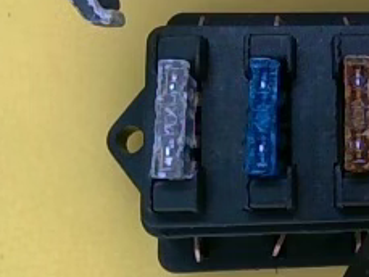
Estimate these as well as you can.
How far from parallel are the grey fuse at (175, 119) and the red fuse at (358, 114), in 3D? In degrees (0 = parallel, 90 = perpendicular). 3°
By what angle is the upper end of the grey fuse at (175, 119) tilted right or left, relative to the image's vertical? 1° right
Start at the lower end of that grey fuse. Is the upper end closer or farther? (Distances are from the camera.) farther
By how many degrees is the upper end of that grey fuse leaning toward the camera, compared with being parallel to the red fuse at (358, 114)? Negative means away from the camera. 1
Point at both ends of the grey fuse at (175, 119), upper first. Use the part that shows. (176, 60) and (174, 179)
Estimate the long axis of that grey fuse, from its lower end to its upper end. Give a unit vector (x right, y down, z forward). [0.00, -0.99, 0.14]
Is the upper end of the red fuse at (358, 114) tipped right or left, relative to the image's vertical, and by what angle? 0°
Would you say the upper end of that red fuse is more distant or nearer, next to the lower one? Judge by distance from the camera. more distant
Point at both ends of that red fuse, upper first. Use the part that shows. (358, 57) and (357, 173)
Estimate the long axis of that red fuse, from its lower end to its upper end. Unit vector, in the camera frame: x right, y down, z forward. [0.05, -0.99, 0.16]
